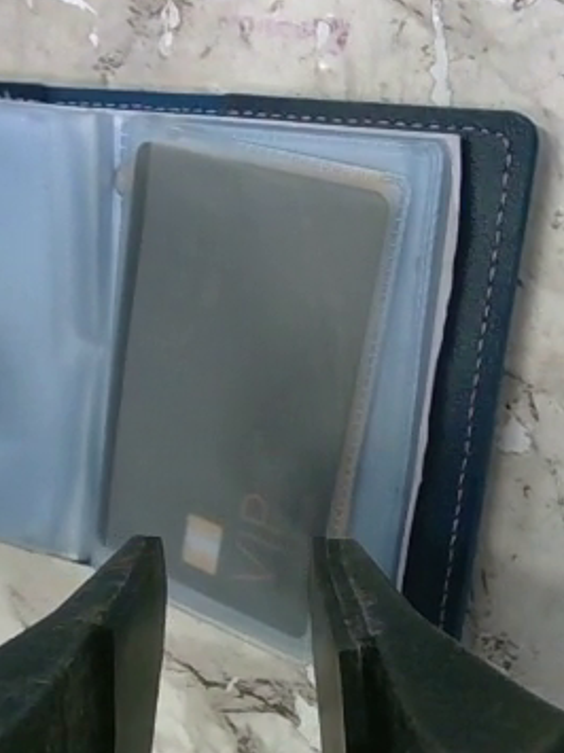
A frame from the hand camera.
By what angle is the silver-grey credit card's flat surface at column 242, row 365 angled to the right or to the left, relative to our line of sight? 32 degrees to the left
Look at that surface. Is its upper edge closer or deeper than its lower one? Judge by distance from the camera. closer
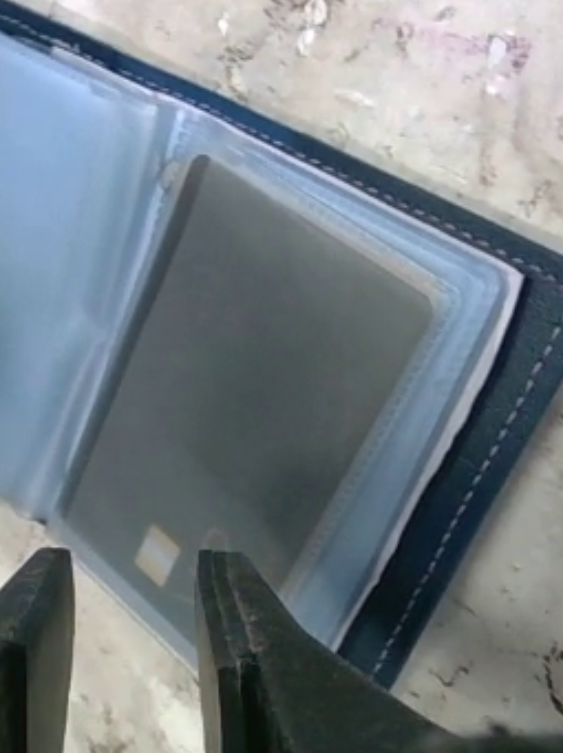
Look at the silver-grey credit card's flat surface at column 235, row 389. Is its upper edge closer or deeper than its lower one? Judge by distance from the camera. closer
